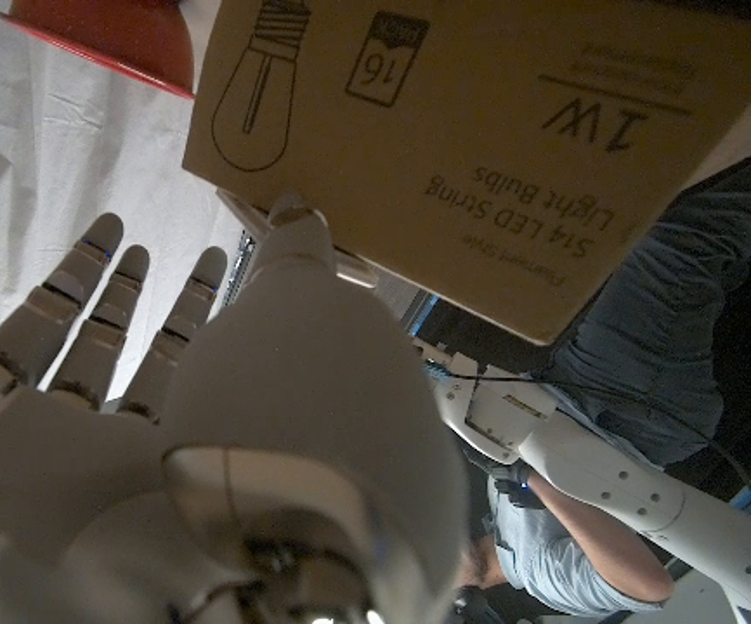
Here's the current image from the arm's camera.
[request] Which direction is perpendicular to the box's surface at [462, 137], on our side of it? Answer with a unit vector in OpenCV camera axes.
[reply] [-0.12, 0.23, -0.97]
